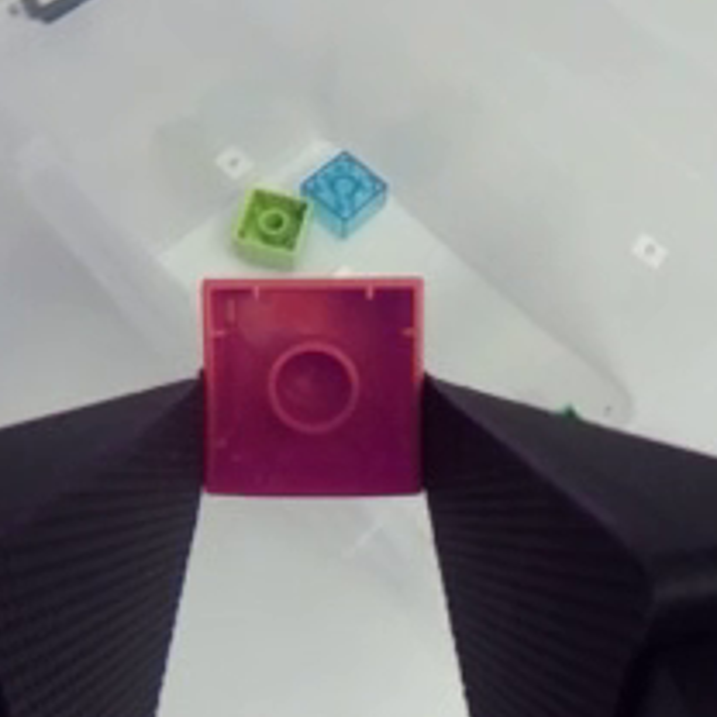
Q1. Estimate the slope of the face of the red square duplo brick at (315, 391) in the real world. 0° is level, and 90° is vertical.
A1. 24°

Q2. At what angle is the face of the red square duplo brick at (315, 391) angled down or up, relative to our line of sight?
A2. down by 5°

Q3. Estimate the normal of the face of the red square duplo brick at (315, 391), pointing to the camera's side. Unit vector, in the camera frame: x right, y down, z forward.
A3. [0.04, 0.05, -1.00]

